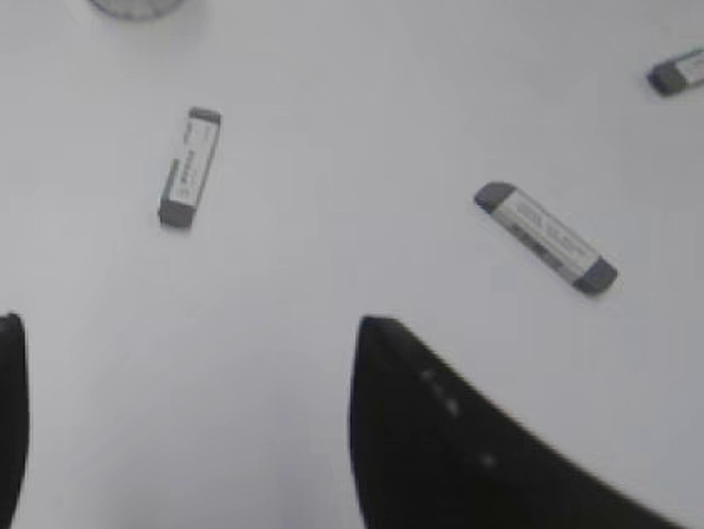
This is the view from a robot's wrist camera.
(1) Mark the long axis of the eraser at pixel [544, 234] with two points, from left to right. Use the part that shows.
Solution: [485, 185] and [607, 288]
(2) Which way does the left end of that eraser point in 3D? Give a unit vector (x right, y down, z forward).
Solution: (-0.70, -0.70, 0.14)
